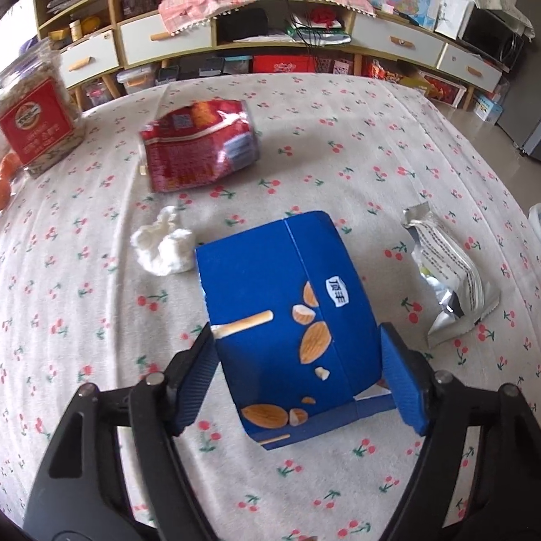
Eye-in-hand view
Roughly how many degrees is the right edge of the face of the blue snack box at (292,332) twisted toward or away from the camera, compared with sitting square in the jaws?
0°
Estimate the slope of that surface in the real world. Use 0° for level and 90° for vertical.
7°
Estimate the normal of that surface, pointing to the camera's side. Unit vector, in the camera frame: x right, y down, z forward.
(-0.09, -0.37, -0.93)
